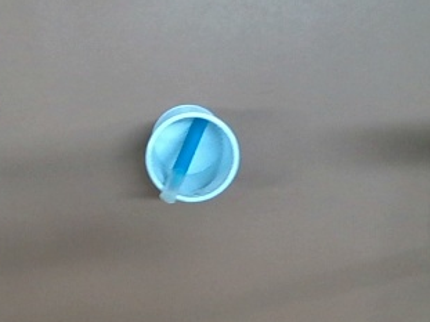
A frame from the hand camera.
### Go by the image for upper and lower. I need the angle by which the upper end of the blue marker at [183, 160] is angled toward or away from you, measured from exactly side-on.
away from me by 43 degrees

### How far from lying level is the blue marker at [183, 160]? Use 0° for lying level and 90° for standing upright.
51 degrees

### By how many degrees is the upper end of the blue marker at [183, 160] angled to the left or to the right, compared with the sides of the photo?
to the right by 23 degrees

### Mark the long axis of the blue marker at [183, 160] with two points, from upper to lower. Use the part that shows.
[201, 118] and [166, 202]

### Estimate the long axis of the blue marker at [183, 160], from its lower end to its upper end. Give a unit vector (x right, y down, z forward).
(0.25, -0.68, 0.69)

